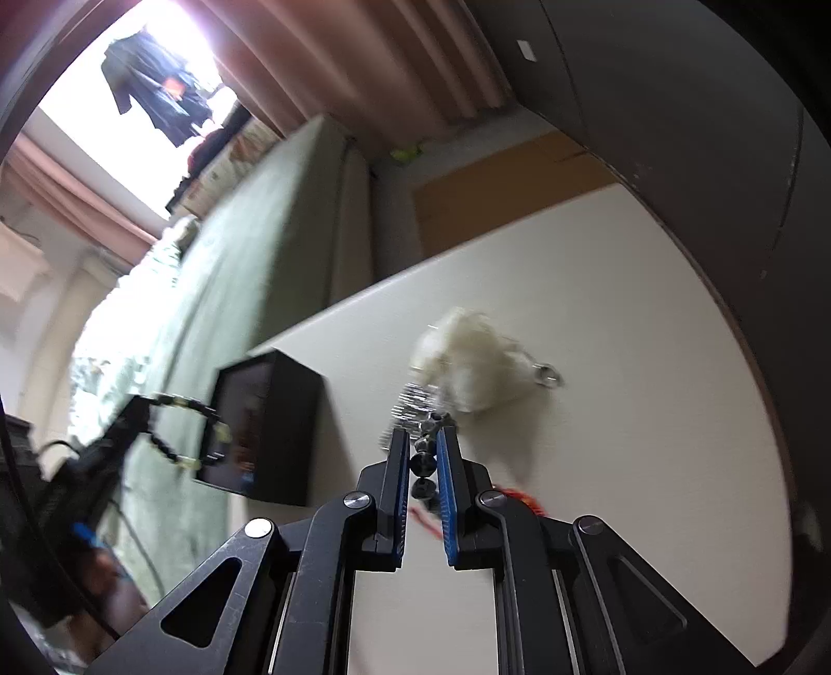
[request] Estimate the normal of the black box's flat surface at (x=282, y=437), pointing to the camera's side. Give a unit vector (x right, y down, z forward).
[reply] (0.88, -0.22, -0.42)
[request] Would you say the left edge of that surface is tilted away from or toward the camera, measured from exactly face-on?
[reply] Toward the camera.
